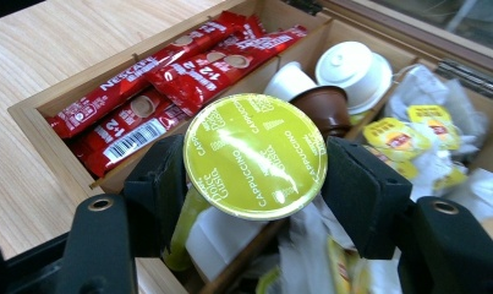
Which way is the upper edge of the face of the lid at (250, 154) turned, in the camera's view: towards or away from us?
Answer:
Away from us
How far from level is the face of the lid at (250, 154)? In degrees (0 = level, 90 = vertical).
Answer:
4 degrees
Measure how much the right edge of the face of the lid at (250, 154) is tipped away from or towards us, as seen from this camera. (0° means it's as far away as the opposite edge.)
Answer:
Away from us by 8 degrees
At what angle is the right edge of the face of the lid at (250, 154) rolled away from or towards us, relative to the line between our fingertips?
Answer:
Away from us by 3 degrees
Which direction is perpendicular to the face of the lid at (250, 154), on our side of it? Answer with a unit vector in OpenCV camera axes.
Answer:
[0.10, -0.50, -0.86]
